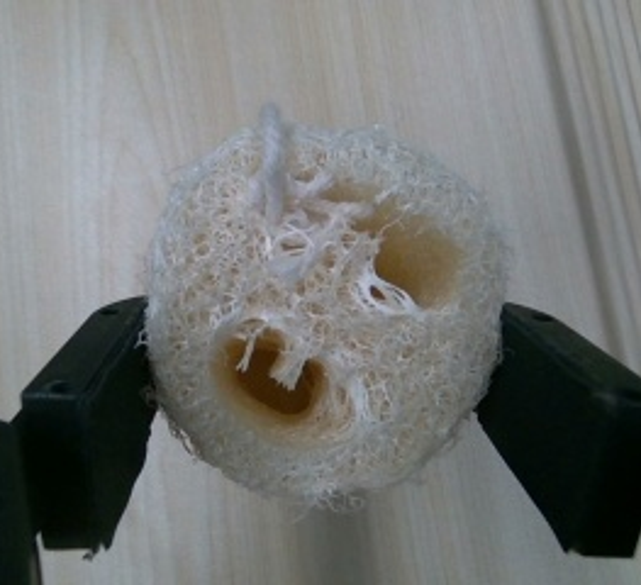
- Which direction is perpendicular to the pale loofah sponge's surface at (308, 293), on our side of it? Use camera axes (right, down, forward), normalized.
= x=0.16, y=0.11, z=-0.98
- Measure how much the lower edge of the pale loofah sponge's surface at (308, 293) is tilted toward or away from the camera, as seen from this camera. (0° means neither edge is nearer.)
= away from the camera by 6 degrees
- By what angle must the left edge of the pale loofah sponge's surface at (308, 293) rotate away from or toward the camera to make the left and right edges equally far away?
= turn it away from the camera by 8 degrees
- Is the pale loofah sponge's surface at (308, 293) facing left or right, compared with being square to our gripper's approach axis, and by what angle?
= right by 3 degrees
